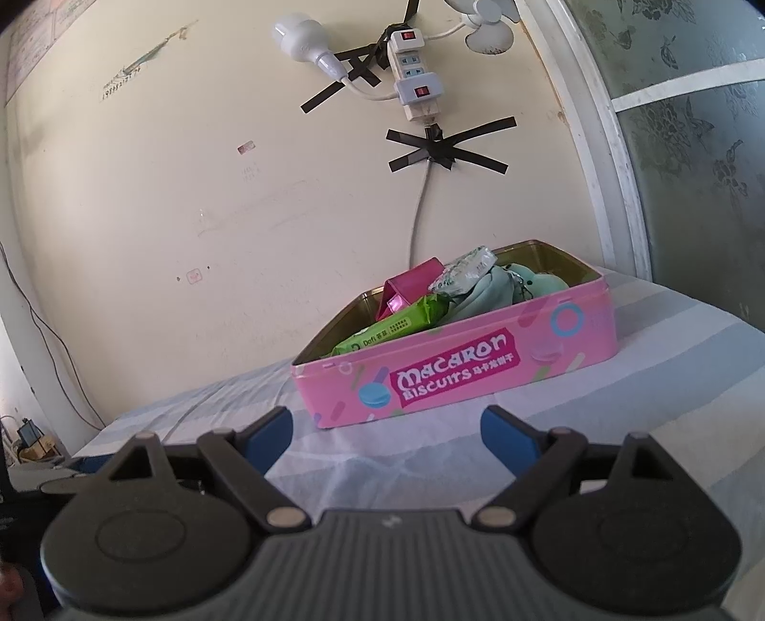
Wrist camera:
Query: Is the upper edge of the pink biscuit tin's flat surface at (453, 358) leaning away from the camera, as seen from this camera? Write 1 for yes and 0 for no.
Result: 0
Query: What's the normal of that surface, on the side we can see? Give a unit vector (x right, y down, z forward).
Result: x=-0.20, y=0.31, z=-0.93
